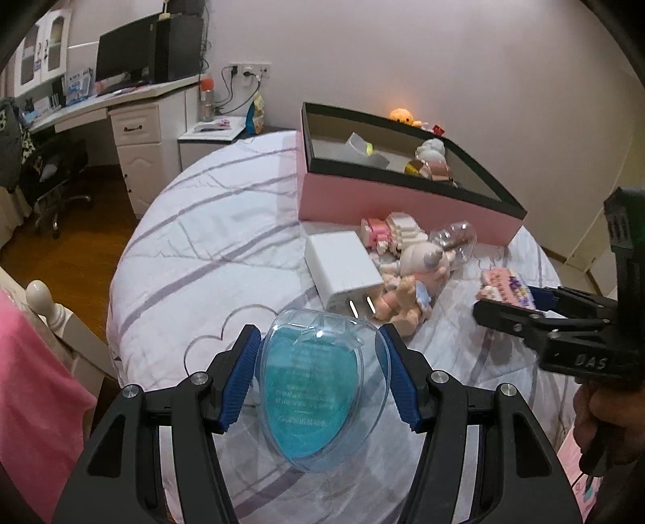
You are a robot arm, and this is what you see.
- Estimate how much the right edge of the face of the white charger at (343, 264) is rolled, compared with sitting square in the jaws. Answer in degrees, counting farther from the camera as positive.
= 8
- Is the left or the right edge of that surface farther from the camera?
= right
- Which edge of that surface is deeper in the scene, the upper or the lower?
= upper
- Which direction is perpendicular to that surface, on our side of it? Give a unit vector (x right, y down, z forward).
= [0.17, -0.66, -0.73]
